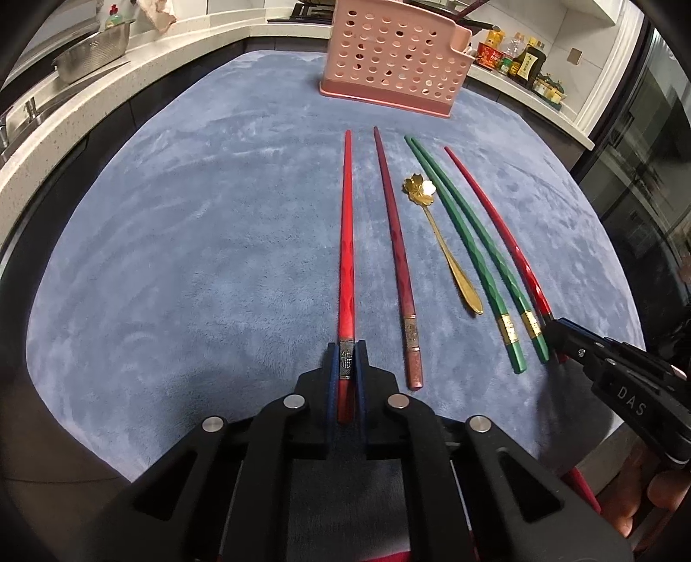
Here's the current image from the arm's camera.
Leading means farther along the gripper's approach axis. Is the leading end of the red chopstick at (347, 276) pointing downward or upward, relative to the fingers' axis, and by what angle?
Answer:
44° up
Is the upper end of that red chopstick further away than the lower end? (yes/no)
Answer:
Yes
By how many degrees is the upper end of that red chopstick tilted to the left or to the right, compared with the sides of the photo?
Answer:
0°
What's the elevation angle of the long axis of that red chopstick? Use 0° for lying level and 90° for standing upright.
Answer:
1°
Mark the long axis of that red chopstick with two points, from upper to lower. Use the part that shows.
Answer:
(347, 130) and (346, 423)
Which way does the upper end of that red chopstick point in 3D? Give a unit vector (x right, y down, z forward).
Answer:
[0.01, -0.86, 0.51]
